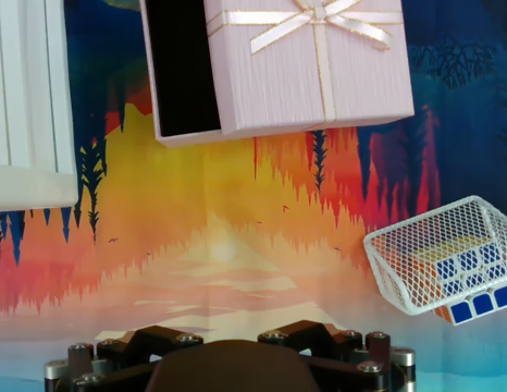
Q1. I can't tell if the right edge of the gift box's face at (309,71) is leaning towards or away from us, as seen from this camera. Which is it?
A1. away

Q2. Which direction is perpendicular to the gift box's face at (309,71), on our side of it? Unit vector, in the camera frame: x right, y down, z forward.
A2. (0.34, -0.03, -0.94)

